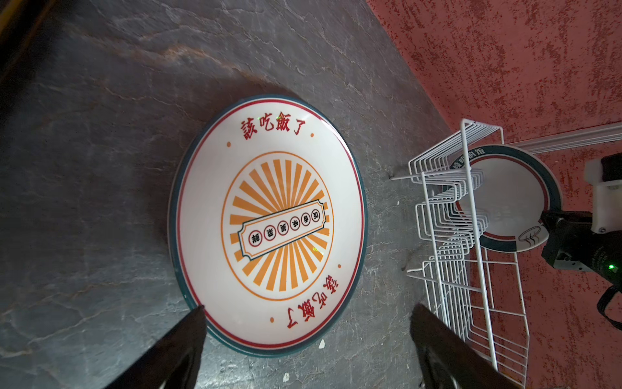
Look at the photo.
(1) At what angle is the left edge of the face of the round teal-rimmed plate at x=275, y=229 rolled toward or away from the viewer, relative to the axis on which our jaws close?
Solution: 41 degrees toward the viewer.
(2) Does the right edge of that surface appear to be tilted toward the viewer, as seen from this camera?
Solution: No.
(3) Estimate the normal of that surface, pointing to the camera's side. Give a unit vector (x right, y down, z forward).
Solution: [0.68, -0.09, -0.73]
